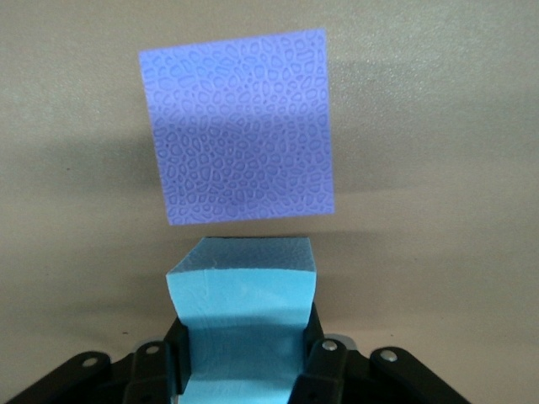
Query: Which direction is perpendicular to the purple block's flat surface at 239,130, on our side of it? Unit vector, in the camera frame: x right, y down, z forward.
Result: x=-0.07, y=0.27, z=-0.96
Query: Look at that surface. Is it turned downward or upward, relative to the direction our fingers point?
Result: down
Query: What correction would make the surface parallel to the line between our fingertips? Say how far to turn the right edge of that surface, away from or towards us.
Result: turn it away from us by 4 deg
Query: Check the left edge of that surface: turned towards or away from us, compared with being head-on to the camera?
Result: away
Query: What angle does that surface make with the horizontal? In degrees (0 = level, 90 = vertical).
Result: 0 deg
